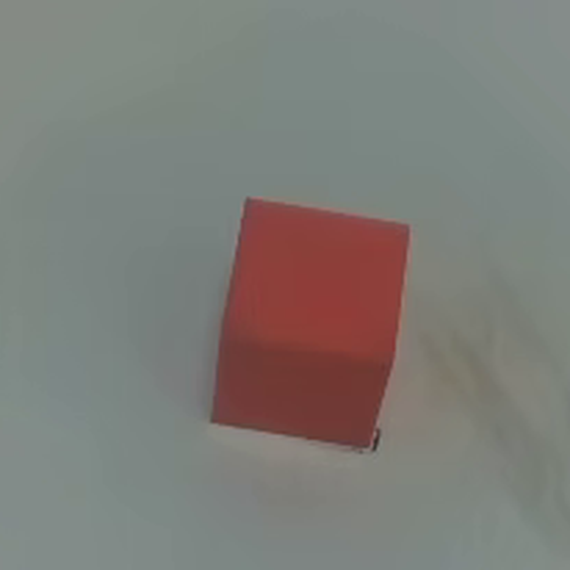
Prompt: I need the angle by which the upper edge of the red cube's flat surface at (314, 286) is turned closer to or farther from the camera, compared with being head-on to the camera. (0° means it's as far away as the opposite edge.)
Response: farther by 29°

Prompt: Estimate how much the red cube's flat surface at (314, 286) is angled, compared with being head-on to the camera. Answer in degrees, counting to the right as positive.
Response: 4

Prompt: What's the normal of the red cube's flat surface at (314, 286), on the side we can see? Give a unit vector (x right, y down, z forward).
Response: x=0.05, y=-0.48, z=-0.88

